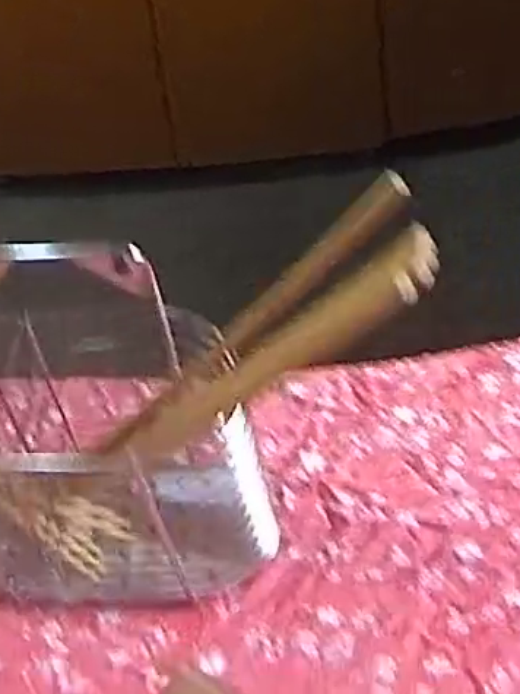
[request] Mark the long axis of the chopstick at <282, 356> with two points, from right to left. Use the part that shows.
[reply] <440, 249> and <116, 448>
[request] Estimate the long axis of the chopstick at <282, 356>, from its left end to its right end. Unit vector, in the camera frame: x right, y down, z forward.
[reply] (0.58, -0.40, -0.71)
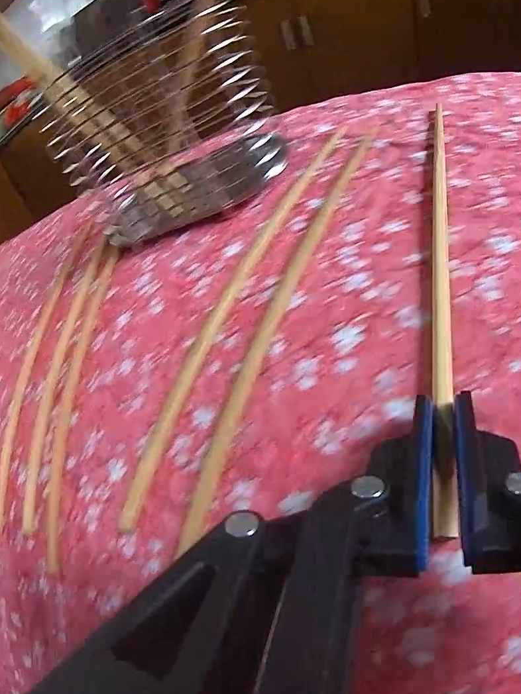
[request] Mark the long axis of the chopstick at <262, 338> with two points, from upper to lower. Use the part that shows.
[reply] <373, 130> and <185, 558>
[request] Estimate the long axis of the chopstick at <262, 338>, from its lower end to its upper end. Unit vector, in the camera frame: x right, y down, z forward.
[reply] (0.38, -0.83, 0.40)
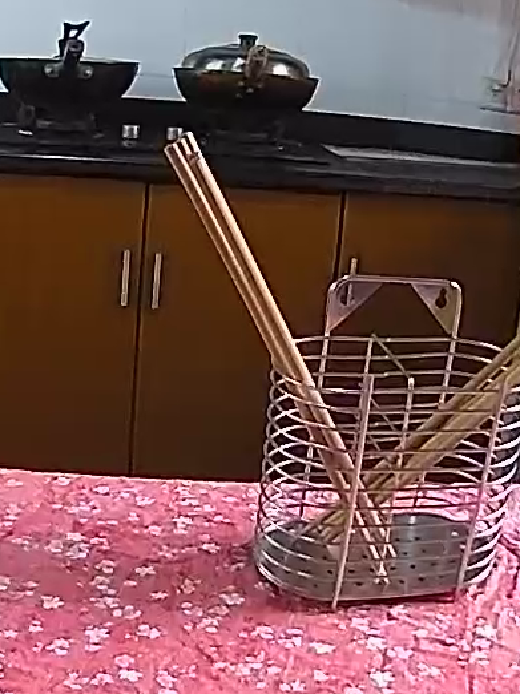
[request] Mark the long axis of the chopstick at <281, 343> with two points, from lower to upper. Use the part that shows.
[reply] <383, 555> and <175, 133>
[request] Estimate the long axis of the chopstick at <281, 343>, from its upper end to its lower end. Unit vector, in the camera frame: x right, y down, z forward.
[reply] (0.44, 0.88, 0.18)
